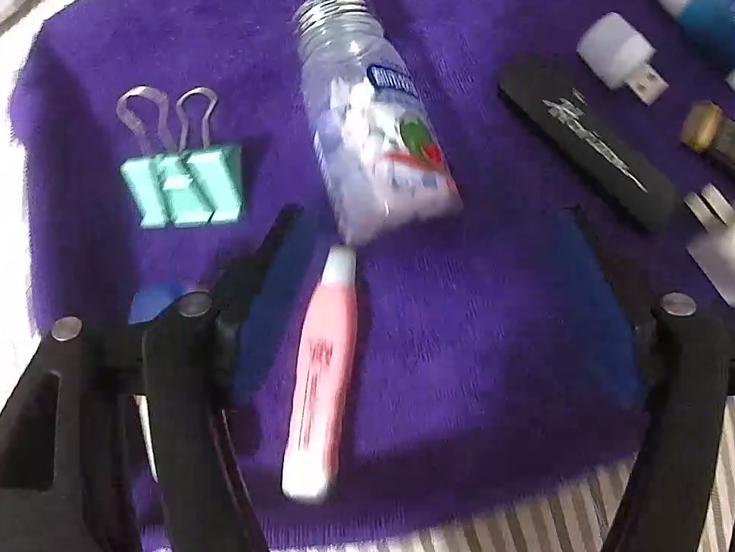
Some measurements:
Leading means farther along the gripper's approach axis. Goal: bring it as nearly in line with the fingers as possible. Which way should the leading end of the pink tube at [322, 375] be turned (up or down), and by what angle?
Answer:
turn it down by 45 degrees
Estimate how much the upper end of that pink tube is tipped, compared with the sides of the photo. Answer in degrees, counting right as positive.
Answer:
8
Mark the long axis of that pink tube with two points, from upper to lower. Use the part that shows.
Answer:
[343, 246] and [306, 502]
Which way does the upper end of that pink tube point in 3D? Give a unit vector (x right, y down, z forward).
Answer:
[0.16, -0.98, 0.10]
